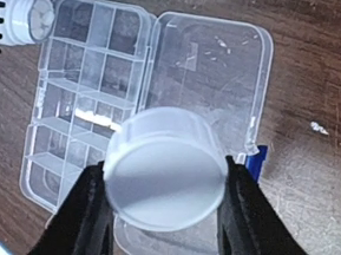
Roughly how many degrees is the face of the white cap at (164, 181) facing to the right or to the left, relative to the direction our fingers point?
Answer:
right by 1°
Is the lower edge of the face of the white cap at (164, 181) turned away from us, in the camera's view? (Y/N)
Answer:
Y
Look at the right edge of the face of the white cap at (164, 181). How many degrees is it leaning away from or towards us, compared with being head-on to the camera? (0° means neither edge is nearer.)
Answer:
away by 1°
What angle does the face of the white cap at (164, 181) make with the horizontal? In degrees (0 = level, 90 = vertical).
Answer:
35°
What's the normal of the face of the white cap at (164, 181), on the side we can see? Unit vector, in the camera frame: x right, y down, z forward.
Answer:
(0.03, 0.46, -0.89)
